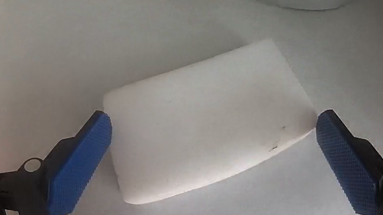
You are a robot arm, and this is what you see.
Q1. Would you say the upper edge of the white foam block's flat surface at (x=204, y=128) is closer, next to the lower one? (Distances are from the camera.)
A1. No

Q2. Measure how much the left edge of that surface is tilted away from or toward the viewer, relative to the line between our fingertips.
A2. 2 deg away

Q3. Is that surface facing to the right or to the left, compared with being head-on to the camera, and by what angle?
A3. 4 deg left

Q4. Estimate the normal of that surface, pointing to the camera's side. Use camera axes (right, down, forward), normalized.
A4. x=-0.12, y=-0.33, z=-0.94

